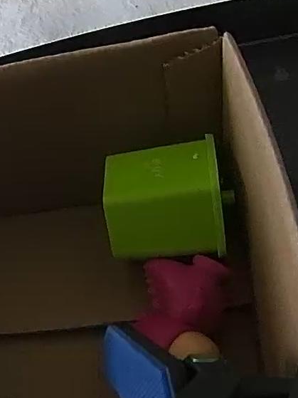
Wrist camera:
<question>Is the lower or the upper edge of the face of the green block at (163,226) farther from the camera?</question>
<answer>Lower</answer>
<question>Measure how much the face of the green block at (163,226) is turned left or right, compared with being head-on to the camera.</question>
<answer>Left by 8°</answer>
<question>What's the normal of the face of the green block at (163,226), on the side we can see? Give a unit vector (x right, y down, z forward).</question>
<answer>(-0.15, 0.38, -0.91)</answer>
